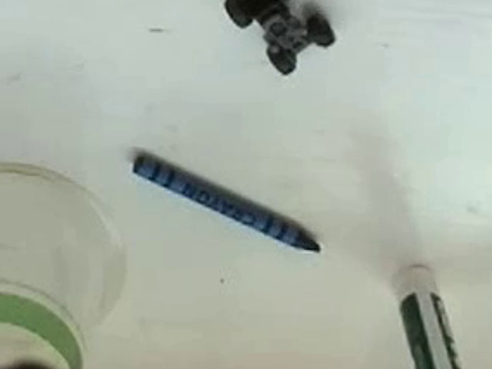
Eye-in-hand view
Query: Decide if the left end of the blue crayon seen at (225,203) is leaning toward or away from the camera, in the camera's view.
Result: Toward the camera.
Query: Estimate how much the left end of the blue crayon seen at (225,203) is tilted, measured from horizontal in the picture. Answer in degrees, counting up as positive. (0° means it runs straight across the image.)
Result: 25
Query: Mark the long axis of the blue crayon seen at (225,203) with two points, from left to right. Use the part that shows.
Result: (133,159) and (320,248)
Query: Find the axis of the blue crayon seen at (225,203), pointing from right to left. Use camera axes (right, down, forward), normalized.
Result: (-0.86, -0.41, -0.30)
